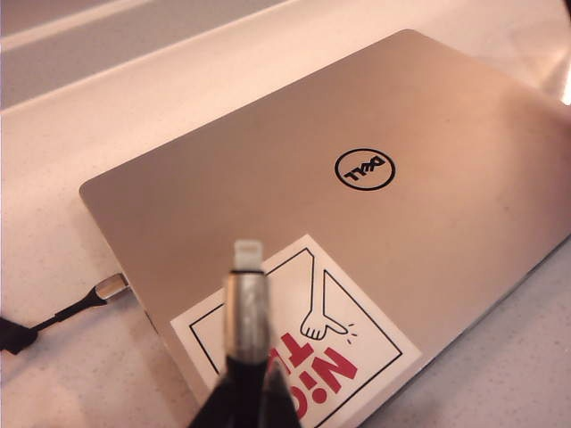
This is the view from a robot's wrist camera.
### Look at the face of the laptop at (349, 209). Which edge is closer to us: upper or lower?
Lower.

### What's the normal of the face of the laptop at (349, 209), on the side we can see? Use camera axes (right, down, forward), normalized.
x=-0.06, y=-0.63, z=-0.78

